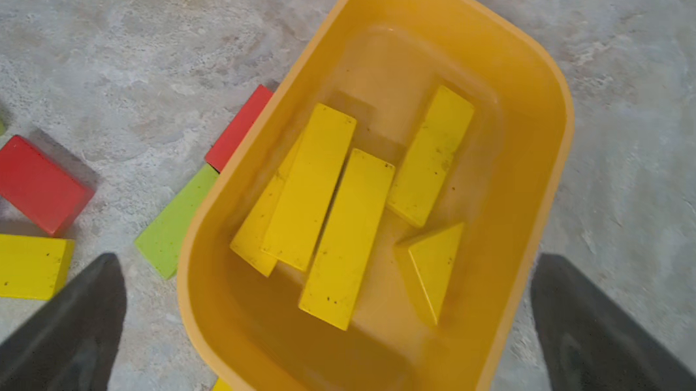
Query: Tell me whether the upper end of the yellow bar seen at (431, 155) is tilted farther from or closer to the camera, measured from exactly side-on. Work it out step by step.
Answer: Ends: upper (457, 93); lower (404, 219)
Axis, lower to upper (right, down, forward): x=0.49, y=-0.86, z=0.15
Result: Farther.
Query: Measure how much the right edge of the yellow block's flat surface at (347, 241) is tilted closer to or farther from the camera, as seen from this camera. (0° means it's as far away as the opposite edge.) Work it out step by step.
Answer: Normal (right, down, forward): x=0.11, y=-0.09, z=-0.99
Result: Farther by 6 deg.
